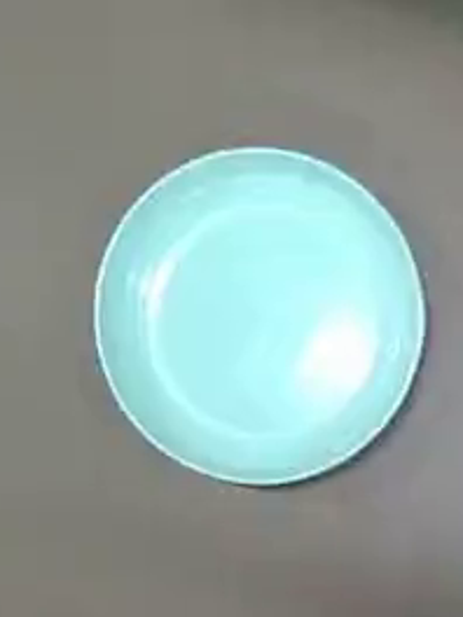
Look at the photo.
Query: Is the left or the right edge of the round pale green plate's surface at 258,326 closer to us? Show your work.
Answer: Normal (right, down, forward): (-0.28, -0.19, -0.94)
Result: Right
